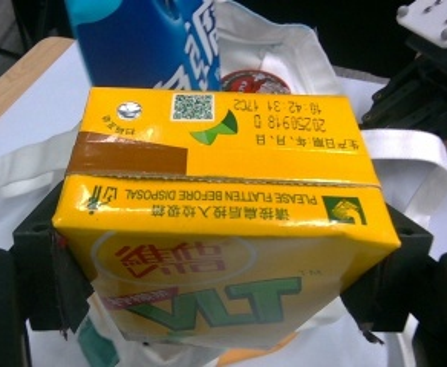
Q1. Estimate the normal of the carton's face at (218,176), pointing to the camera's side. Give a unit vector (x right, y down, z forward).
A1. [0.12, -0.53, -0.84]

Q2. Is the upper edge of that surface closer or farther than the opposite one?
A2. Farther

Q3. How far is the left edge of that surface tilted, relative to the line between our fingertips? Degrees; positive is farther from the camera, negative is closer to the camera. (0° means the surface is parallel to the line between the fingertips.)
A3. 0

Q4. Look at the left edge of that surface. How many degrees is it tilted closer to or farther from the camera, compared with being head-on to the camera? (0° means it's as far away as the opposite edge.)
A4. 7° closer

